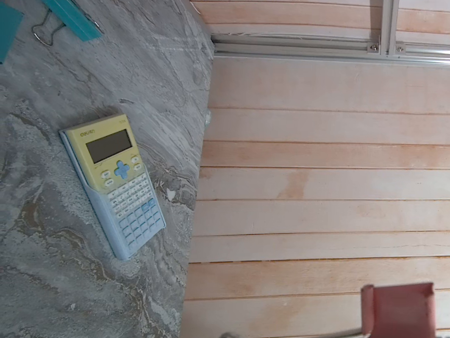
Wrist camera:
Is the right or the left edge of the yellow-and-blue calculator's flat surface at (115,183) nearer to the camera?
the left edge
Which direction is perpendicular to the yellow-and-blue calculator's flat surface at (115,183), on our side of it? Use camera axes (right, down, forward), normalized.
x=0.89, y=-0.01, z=-0.46
